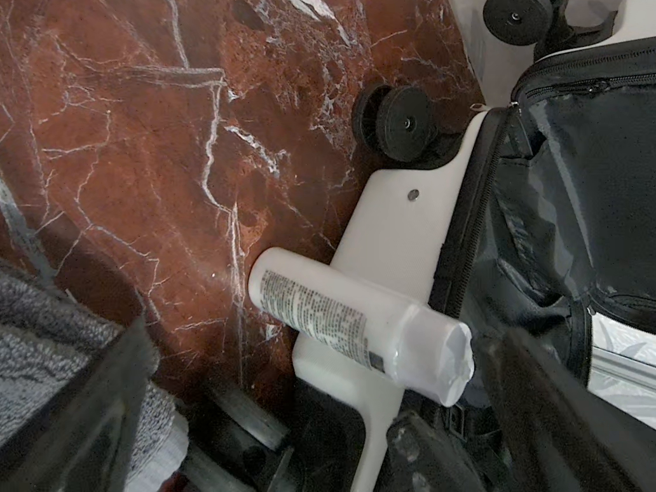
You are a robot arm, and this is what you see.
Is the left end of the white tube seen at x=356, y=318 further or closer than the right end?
Further

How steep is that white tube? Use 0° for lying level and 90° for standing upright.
87 degrees

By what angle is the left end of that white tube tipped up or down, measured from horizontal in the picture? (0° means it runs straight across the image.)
Up by 26 degrees

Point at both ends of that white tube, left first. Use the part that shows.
x=253, y=266 and x=472, y=376

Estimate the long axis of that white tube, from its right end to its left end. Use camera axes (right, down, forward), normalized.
x=-0.73, y=-0.24, z=0.64

